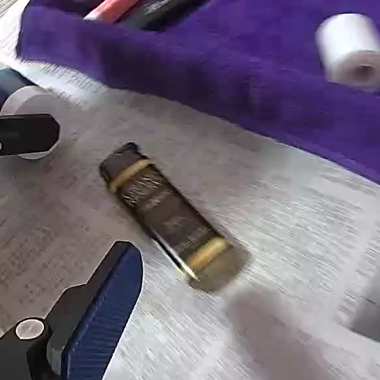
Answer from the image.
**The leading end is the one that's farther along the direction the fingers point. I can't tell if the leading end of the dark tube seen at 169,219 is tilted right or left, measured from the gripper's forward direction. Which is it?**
left

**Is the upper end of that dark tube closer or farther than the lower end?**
farther

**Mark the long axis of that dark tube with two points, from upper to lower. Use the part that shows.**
112,152 and 229,284

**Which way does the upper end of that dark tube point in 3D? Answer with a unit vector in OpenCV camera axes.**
x=-0.59, y=-0.60, z=0.55

